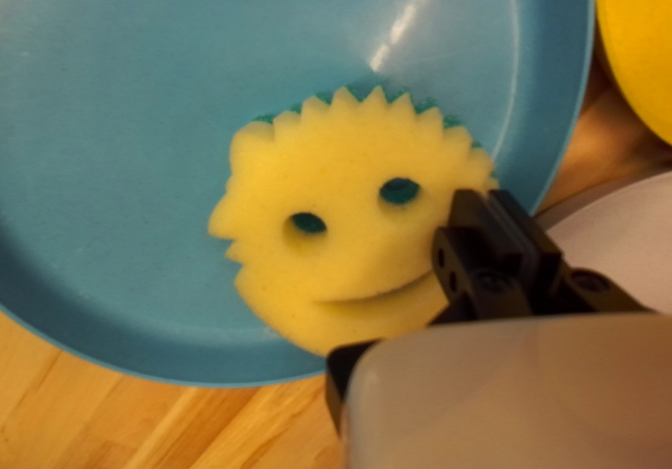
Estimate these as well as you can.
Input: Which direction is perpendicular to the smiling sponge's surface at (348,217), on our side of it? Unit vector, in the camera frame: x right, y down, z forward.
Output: x=0.05, y=0.40, z=-0.92
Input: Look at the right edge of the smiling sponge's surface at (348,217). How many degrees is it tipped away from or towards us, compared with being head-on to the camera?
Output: away from us by 5 degrees
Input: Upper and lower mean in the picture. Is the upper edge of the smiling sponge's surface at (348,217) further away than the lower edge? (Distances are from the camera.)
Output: no
